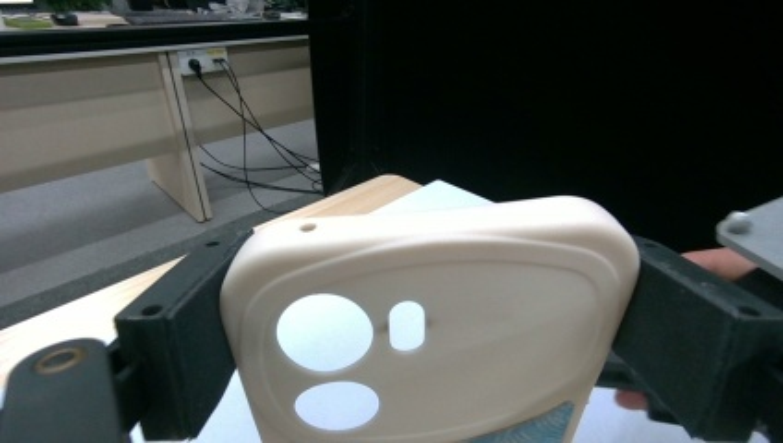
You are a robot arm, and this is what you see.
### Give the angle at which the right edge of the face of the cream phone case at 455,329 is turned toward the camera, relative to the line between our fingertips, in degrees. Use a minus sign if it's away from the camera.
-4

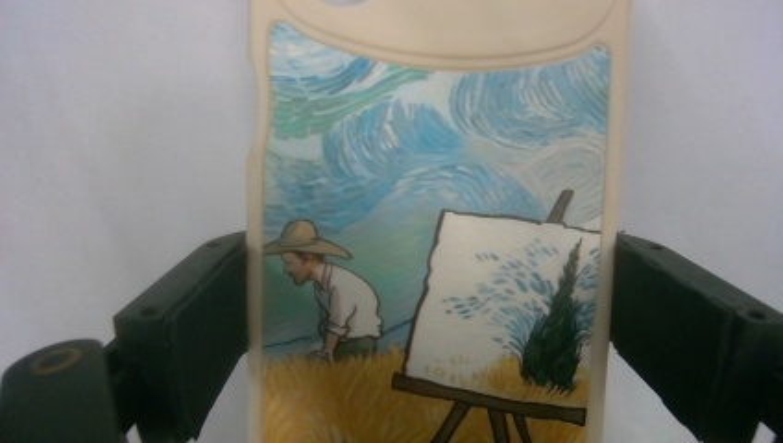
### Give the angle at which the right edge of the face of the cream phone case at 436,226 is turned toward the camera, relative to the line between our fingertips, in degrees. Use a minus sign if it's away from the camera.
-1

